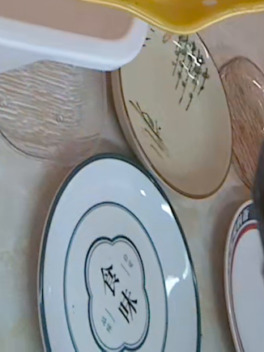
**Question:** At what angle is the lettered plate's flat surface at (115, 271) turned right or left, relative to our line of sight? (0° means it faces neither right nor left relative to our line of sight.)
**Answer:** 47 degrees right

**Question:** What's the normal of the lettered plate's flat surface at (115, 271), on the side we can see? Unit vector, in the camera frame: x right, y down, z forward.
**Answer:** x=0.75, y=-0.16, z=-0.65

